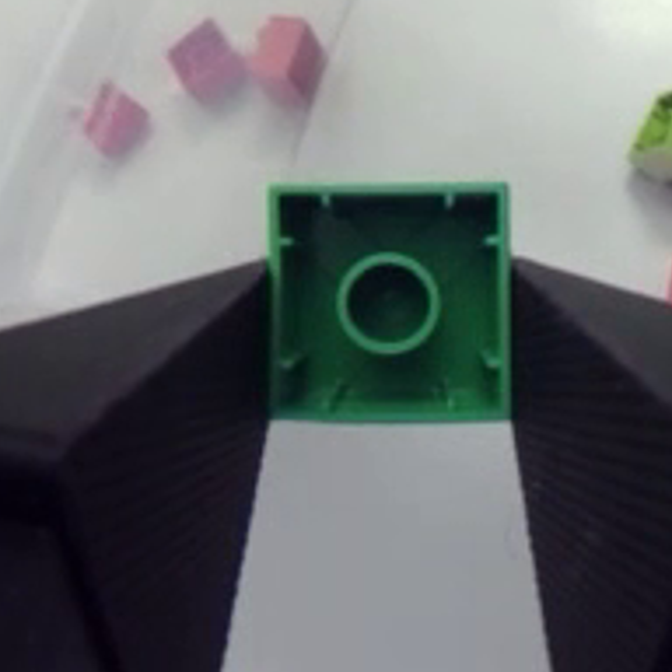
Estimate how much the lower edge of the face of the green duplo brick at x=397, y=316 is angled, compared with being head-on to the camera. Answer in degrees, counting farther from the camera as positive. 7
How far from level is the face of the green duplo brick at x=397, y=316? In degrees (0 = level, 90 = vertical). 27°
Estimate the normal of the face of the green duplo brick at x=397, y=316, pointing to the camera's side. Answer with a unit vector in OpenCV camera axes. (-0.07, 0.15, -0.99)
